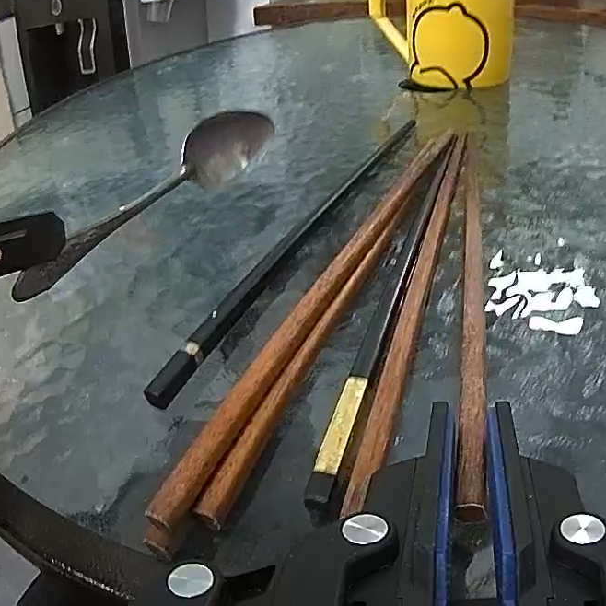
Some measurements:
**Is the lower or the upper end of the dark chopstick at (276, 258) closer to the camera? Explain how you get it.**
Ends: lower (149, 402); upper (413, 122)
Axis, upper to lower (right, down, forward): [-0.45, 0.57, -0.69]
Result: Lower

